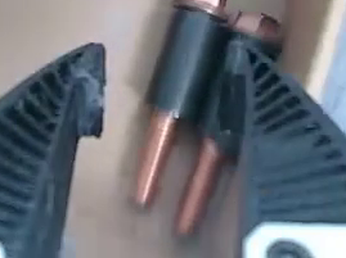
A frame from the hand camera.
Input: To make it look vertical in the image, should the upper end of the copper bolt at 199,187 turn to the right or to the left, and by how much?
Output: turn it left by 20 degrees
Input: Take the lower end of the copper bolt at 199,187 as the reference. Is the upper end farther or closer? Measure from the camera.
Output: closer
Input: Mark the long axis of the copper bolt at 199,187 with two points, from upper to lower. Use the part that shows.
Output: 216,141 and 181,236
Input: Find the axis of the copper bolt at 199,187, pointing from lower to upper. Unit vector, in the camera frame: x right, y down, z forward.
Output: [0.37, -0.92, -0.15]
